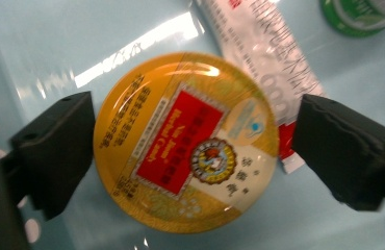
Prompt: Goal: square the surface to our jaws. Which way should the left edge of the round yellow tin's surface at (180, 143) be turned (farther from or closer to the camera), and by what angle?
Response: turn it farther from the camera by 3°

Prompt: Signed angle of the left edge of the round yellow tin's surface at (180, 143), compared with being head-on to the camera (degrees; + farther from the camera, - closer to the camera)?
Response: -3

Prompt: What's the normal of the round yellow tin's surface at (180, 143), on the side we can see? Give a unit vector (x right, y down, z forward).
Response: x=0.10, y=0.06, z=-0.99

